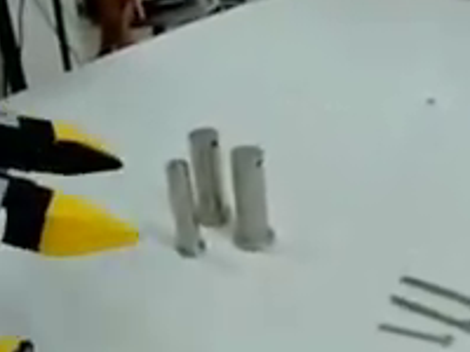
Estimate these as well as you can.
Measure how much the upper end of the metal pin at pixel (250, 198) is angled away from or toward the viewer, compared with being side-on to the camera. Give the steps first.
Ends: upper (246, 146); lower (253, 250)
Axis, lower to upper (right, down, forward): [-0.07, -0.87, -0.49]
Result: 32° toward the viewer
